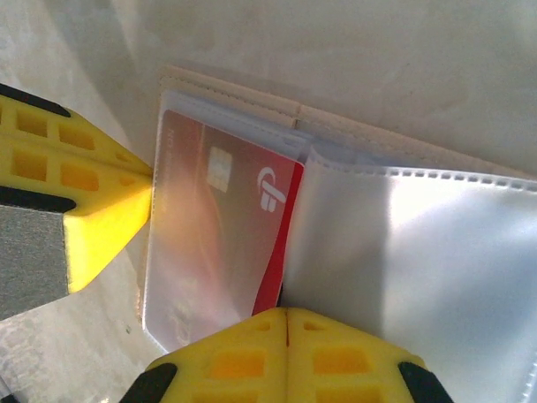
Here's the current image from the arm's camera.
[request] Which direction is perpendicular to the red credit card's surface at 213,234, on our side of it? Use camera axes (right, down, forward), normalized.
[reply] x=-0.65, y=0.16, z=-0.75
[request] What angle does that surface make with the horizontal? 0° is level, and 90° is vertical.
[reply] 2 deg.
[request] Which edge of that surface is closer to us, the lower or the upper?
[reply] The upper edge.
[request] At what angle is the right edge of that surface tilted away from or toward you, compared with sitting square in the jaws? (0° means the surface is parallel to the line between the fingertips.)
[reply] 38 deg toward me.
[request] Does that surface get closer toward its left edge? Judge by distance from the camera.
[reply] No.
